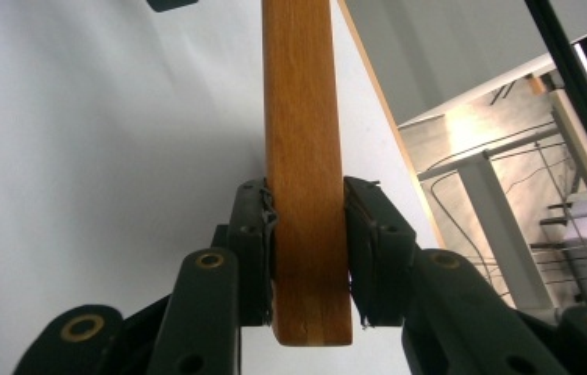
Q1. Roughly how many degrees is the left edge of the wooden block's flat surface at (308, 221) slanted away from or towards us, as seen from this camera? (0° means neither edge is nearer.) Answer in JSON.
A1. {"direction": "towards", "degrees": 6}

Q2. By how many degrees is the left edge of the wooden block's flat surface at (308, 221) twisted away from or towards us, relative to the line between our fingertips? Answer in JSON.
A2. {"direction": "towards", "degrees": 1}

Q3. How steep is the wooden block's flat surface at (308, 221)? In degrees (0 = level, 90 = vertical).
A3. 40 degrees

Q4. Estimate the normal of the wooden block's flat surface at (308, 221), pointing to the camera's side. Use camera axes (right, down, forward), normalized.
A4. [0.07, -0.19, -0.98]

